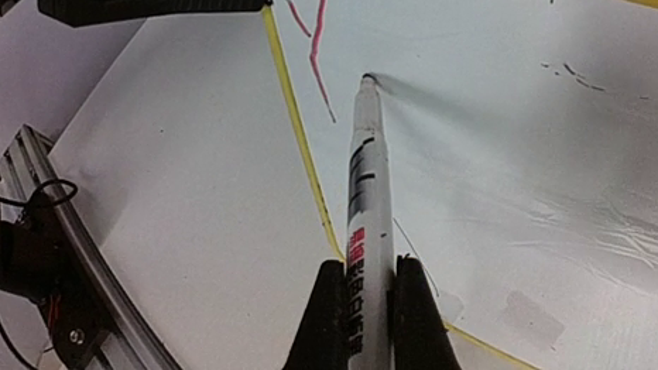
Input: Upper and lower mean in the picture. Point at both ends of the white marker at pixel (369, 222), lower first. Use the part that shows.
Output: (369, 369) and (369, 75)
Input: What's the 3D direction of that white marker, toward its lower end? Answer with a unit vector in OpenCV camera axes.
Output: (-0.07, 0.70, -0.71)
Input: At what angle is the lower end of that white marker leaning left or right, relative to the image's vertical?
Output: 0°
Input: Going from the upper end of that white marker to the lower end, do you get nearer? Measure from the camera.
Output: yes
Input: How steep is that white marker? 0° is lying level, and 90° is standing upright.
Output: 25°
